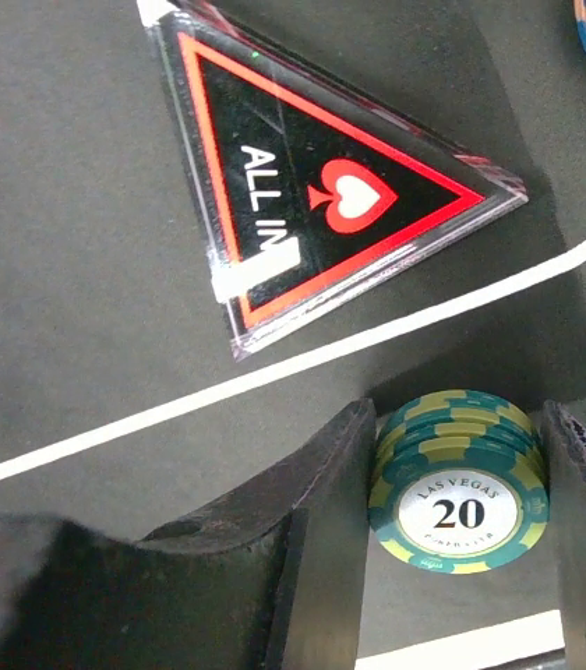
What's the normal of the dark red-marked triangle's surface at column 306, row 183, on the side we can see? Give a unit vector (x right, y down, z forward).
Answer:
x=-0.18, y=0.56, z=-0.81
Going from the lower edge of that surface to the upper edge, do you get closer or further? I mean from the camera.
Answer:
Closer.
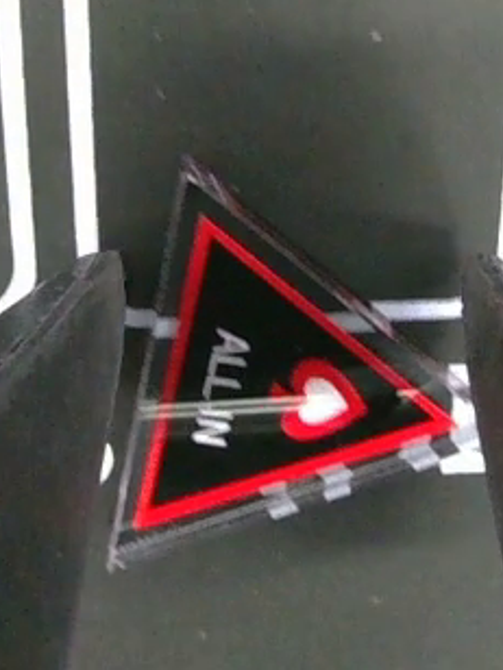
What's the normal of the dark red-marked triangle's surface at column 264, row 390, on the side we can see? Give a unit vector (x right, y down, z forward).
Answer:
x=0.06, y=0.44, z=-0.90
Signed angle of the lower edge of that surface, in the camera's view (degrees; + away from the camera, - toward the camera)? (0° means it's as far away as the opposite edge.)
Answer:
29
